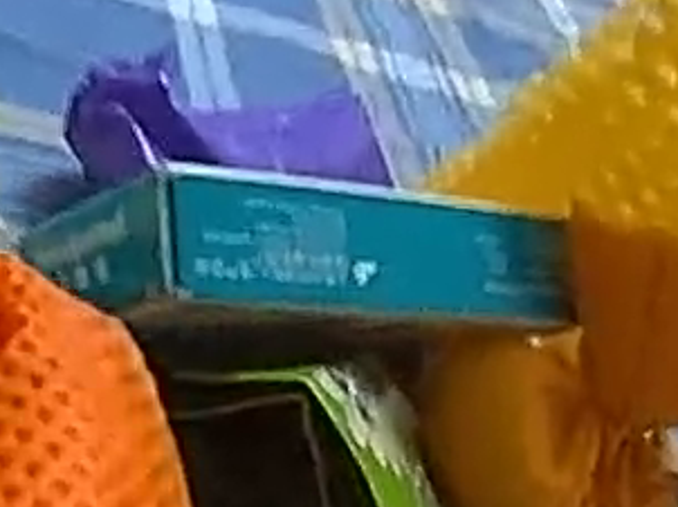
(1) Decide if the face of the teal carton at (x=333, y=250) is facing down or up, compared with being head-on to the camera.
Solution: up
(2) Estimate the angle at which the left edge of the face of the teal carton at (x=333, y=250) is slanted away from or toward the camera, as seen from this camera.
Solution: 38 deg toward
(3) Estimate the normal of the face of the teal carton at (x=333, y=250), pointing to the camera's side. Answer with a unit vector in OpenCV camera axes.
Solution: x=0.61, y=-0.22, z=-0.76
